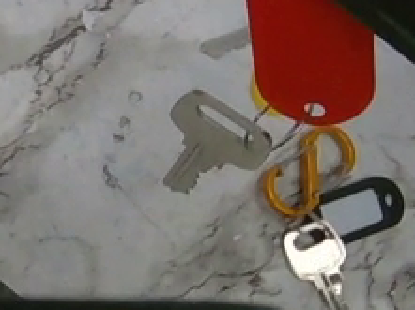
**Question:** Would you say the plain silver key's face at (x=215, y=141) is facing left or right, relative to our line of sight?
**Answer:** Right

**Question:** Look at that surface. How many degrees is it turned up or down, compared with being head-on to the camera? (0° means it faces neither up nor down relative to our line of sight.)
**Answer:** Up by 11°

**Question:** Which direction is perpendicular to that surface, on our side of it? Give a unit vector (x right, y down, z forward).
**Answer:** x=0.53, y=-0.15, z=-0.84

